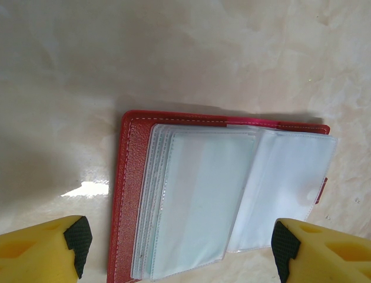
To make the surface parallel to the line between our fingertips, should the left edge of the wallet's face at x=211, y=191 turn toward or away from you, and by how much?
turn it away from me by 24°

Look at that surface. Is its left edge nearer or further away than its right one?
nearer

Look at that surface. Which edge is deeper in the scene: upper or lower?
lower

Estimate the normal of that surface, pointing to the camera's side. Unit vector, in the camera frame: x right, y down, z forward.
x=0.43, y=0.33, z=-0.84

